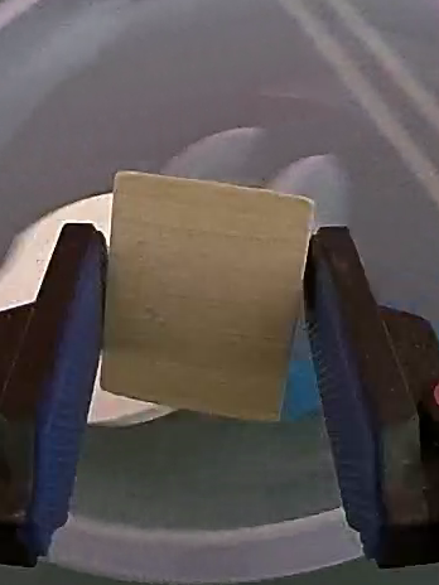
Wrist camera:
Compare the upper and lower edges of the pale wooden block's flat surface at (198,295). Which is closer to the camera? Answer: the upper edge
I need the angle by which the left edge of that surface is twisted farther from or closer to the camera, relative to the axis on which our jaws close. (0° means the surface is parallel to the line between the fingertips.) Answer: 7 degrees farther from the camera
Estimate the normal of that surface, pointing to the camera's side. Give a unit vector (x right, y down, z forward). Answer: (-0.10, 0.41, -0.91)
